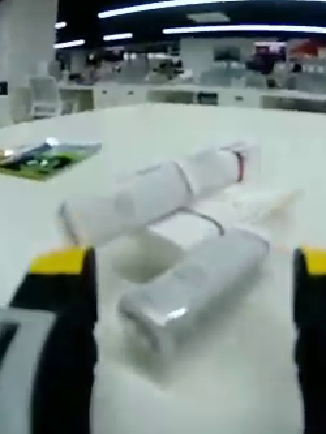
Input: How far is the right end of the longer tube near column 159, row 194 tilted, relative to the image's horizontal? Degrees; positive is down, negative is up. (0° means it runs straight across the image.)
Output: -22
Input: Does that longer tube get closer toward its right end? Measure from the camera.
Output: Nope.
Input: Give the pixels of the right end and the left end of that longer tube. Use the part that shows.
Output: column 254, row 153 and column 63, row 230
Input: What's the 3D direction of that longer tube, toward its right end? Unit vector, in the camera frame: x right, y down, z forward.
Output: x=0.69, y=-0.35, z=0.63
